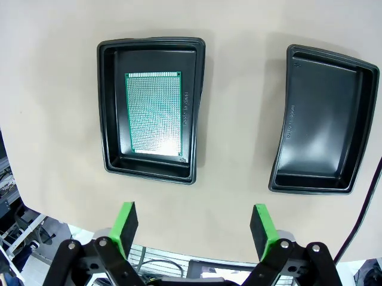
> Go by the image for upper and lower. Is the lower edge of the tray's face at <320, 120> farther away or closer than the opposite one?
Farther away.
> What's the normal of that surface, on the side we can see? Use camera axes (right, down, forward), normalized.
[-0.17, 0.36, -0.92]
